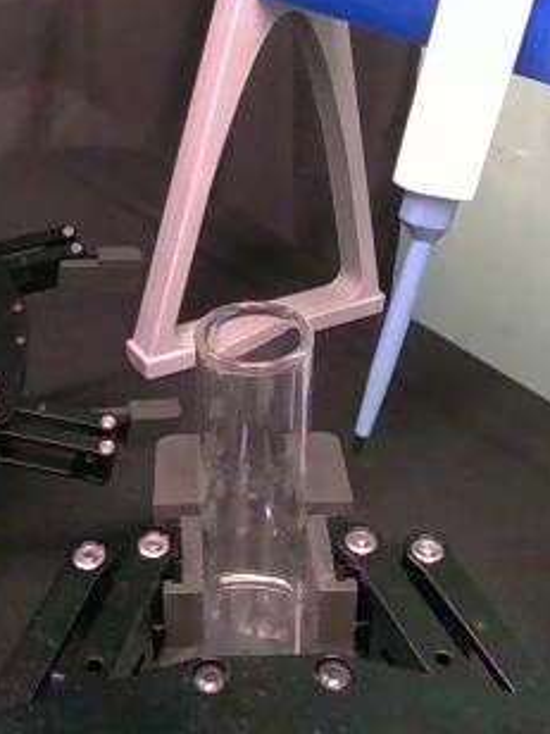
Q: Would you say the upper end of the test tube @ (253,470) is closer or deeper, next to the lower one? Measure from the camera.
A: Closer
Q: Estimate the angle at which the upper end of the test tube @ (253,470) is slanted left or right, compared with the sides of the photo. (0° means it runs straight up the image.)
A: 1 deg left
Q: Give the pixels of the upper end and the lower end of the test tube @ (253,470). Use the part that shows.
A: (251,303) and (255,654)
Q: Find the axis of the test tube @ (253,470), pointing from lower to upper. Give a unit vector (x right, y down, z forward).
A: (0.00, -0.91, -0.42)
